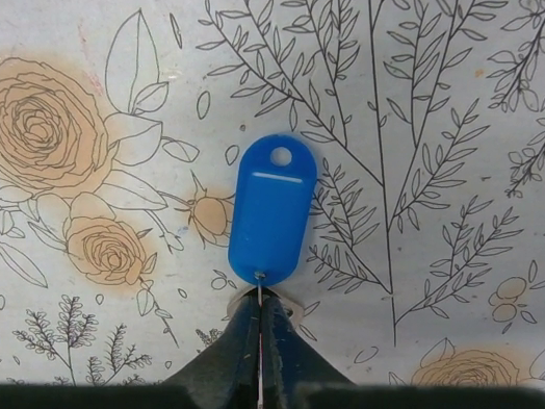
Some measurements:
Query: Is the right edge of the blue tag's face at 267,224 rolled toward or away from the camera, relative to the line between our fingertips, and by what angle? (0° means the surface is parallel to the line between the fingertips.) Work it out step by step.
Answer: Normal (right, down, forward): x=-0.01, y=0.44, z=-0.90
Line between the fingertips: x=1.00, y=-0.01, z=0.01
Result: 2° toward the camera
